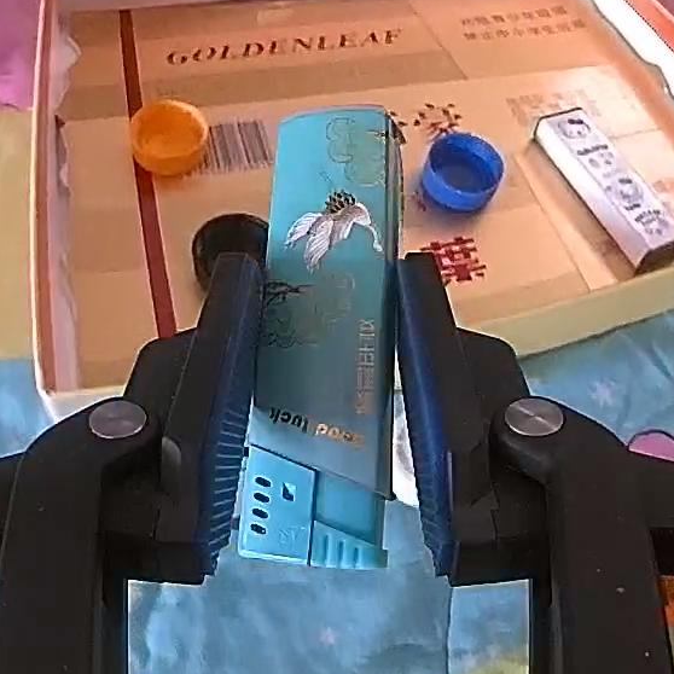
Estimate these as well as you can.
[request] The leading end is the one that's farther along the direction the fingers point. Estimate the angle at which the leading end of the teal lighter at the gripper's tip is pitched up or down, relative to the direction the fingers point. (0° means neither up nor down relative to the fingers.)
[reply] 40° up.
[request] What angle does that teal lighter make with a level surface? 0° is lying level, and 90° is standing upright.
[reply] 17°.
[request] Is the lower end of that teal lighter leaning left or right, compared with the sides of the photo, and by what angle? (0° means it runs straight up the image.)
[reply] 5° left.
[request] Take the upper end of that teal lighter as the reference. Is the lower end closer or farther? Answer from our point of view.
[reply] Closer.
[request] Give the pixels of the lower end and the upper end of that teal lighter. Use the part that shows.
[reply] x=307, y=565 and x=347, y=105
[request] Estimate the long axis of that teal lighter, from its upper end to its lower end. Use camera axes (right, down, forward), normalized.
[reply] (-0.08, 0.96, -0.26)
